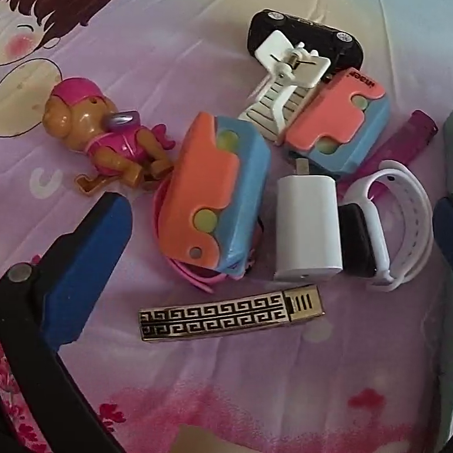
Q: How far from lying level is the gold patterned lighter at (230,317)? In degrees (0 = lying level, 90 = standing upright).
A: 0°.
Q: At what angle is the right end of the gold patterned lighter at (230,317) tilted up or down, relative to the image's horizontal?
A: 8° up.
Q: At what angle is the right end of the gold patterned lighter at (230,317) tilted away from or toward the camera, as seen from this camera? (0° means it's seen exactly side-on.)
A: 0°.
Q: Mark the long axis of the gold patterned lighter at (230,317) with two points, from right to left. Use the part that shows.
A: (321,300) and (138,325)
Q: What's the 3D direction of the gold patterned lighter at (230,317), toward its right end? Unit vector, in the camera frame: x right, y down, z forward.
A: [0.99, -0.14, 0.03]
